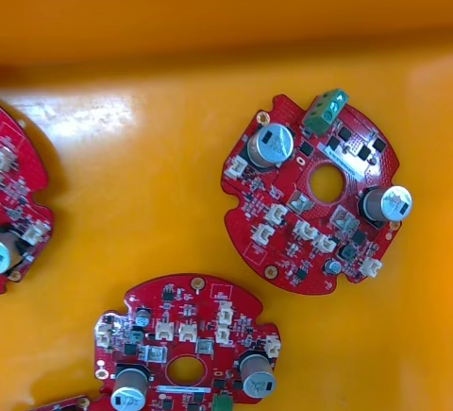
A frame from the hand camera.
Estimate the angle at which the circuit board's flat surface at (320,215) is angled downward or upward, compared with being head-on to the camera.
2° upward.

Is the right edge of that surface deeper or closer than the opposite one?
Deeper.

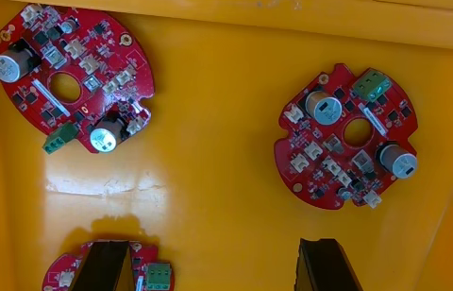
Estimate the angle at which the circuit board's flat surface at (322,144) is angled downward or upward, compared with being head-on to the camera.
24° downward.

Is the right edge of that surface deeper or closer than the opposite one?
Deeper.

